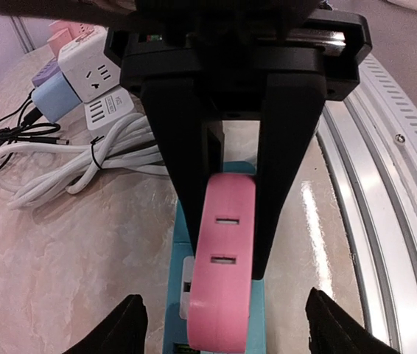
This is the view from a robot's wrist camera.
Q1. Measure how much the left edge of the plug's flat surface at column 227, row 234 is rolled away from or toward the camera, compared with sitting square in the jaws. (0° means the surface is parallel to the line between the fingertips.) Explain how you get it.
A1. Normal (right, down, forward): x=-0.08, y=-0.61, z=-0.79
Line between the fingertips: x=1.00, y=-0.02, z=-0.06
Result: 1 degree away from the camera

